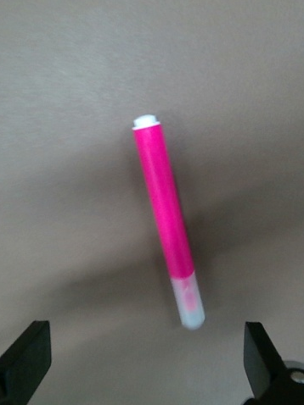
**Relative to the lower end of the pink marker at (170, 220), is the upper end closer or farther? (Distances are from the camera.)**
closer

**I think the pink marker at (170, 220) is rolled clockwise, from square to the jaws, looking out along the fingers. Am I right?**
no

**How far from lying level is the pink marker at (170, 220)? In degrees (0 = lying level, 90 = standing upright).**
1 degree

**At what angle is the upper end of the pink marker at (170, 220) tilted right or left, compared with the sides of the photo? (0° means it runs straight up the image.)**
left by 14 degrees

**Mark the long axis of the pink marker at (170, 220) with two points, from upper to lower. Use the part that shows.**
(143, 115) and (196, 328)

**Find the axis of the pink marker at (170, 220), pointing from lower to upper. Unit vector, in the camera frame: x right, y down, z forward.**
(-0.24, -0.93, -0.26)

